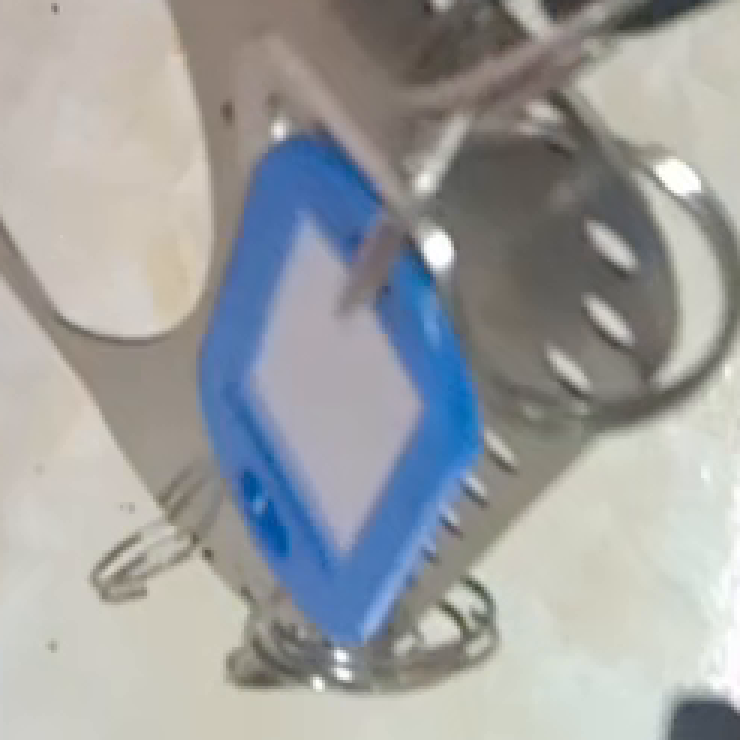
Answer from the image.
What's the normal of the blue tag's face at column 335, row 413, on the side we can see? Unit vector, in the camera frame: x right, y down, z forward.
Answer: x=-0.72, y=0.26, z=-0.64
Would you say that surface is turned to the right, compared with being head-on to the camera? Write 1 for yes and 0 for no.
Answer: 0
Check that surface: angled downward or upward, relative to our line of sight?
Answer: down
